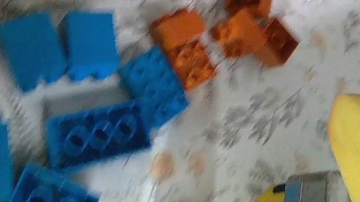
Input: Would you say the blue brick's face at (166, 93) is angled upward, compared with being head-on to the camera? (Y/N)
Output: Y
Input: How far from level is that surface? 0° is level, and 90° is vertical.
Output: 2°
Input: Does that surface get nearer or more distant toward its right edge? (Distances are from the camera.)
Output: more distant
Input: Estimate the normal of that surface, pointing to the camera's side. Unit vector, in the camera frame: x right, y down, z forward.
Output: [0.45, -0.12, -0.89]
